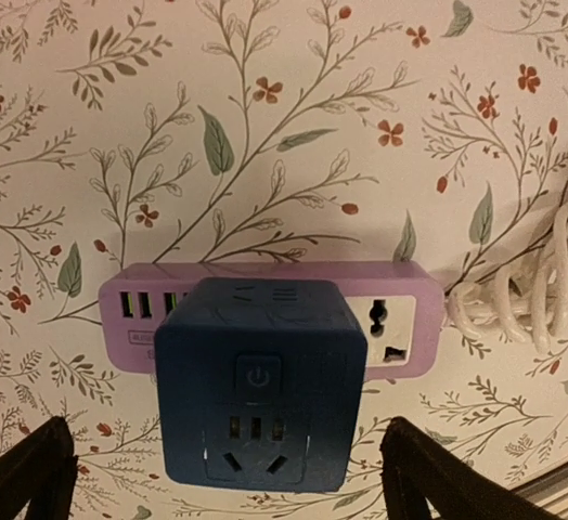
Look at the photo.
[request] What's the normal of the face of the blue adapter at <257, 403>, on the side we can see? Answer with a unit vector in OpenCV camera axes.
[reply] (0.01, 0.17, -0.99)
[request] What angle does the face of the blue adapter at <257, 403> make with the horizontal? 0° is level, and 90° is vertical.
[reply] 4°
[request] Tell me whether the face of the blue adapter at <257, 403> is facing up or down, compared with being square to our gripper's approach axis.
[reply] up
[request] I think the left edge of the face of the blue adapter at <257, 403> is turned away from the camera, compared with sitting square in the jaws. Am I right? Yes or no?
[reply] yes
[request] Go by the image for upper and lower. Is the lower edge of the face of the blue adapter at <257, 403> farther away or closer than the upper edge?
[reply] farther away
